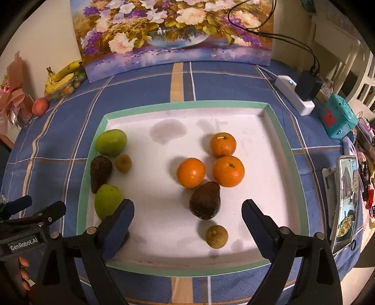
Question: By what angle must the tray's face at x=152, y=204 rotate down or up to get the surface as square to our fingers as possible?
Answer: turn it down by 41 degrees

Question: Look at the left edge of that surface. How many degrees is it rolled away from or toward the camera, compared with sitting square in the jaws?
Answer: away from the camera by 4 degrees

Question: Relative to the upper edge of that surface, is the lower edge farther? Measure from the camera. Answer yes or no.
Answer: no

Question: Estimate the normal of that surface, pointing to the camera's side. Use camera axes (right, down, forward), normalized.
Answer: (-0.06, -0.49, -0.87)

